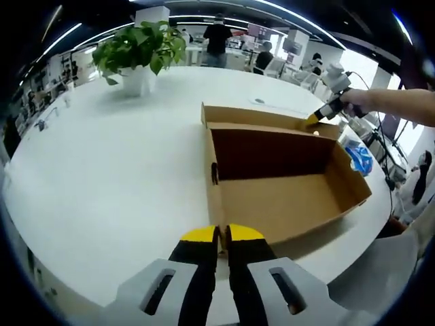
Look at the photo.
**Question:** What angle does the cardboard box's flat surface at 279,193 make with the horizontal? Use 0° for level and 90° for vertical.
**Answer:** 1°

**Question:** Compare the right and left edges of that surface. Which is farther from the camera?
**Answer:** The right edge

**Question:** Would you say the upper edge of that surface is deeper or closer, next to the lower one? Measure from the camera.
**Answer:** Deeper

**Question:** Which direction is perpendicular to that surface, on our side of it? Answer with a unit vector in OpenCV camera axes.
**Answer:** x=0.10, y=-0.66, z=-0.75

